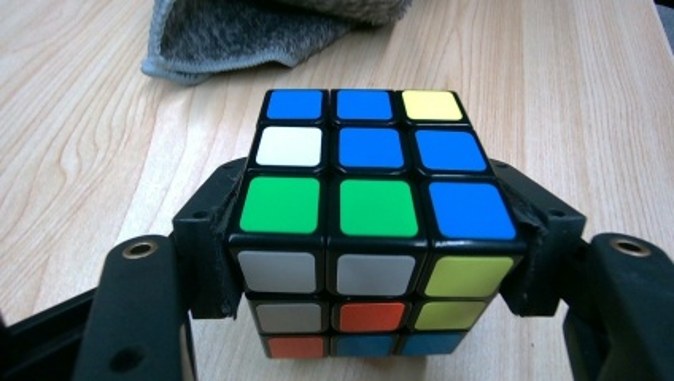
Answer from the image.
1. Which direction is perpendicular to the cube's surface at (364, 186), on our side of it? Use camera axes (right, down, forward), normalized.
[0.01, -0.63, -0.77]
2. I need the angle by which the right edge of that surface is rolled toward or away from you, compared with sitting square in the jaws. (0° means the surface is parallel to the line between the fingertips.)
away from me by 1 degree
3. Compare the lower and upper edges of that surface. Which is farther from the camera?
the upper edge
